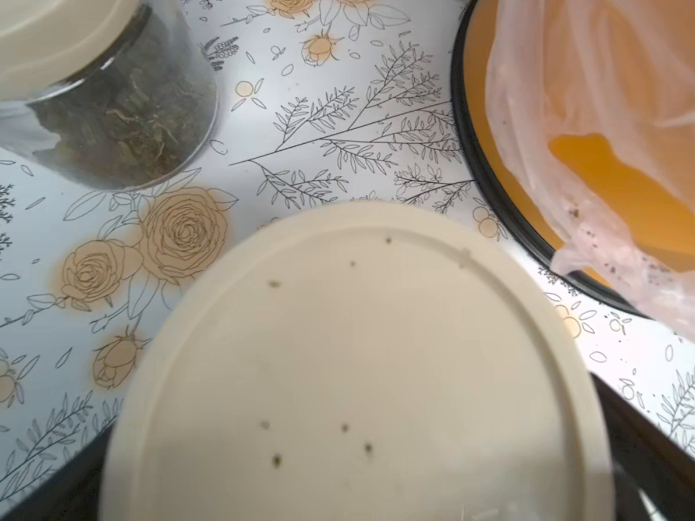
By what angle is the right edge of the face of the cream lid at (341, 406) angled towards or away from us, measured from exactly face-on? Towards by 1 degree.
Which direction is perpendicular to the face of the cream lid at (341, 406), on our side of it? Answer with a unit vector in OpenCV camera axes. (-0.01, -0.03, -1.00)
